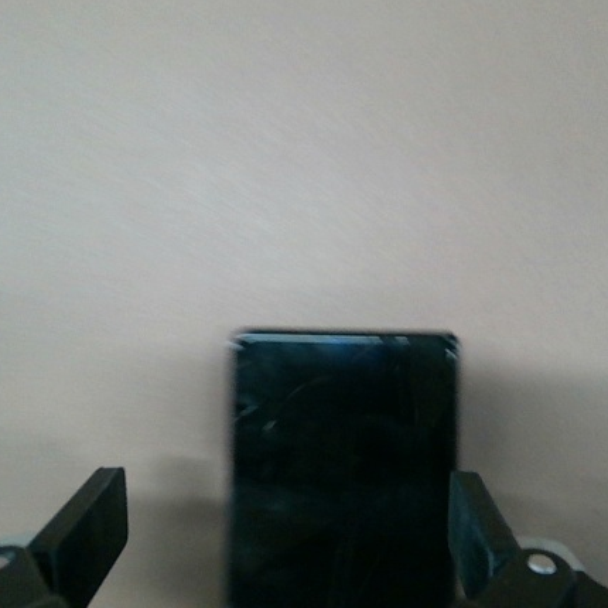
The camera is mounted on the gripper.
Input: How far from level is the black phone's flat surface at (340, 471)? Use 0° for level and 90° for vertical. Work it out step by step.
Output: Normal (right, down, forward): x=-0.09, y=0.02, z=-1.00
Up: x=-0.08, y=0.02, z=-1.00
Result: 0°
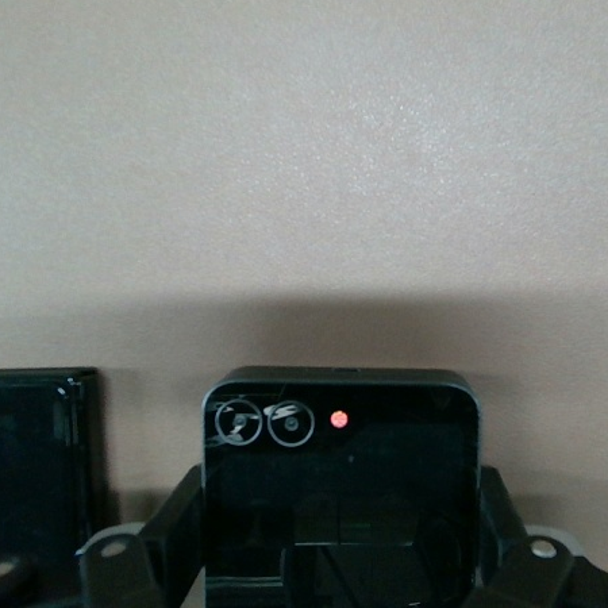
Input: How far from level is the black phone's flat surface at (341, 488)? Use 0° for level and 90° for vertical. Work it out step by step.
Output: Normal (right, down, forward): x=-0.11, y=0.08, z=-0.99
Up: x=-0.15, y=0.11, z=-0.98
Result: 3°
